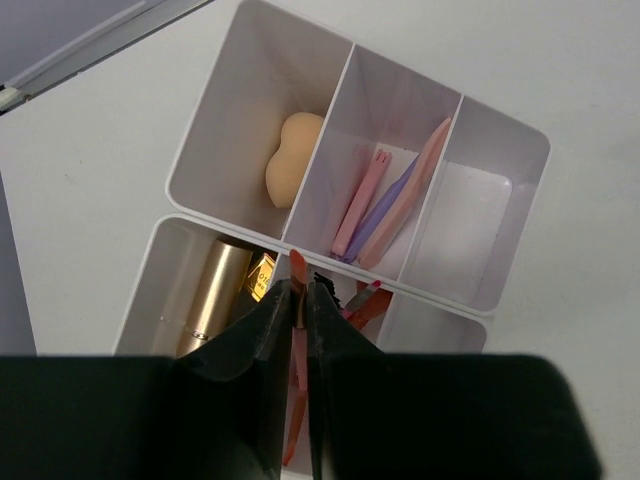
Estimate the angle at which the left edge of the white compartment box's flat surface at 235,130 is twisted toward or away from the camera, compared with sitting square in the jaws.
65 deg toward
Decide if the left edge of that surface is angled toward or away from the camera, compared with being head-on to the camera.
toward
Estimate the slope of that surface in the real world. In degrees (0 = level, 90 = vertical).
88 deg
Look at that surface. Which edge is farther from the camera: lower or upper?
lower
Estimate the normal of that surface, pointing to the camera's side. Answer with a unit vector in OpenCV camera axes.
(0.90, 0.30, -0.31)
